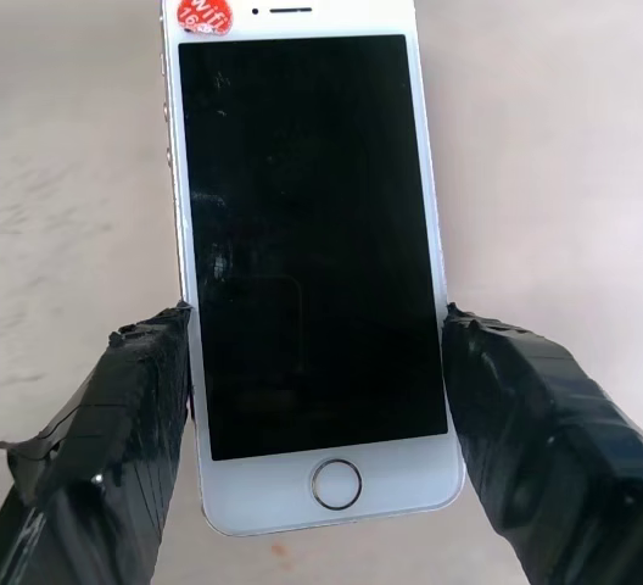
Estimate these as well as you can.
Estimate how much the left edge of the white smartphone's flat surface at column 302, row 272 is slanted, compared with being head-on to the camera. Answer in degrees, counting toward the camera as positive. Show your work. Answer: Normal (right, down, forward): (0.16, -0.08, -0.98)
Result: 7
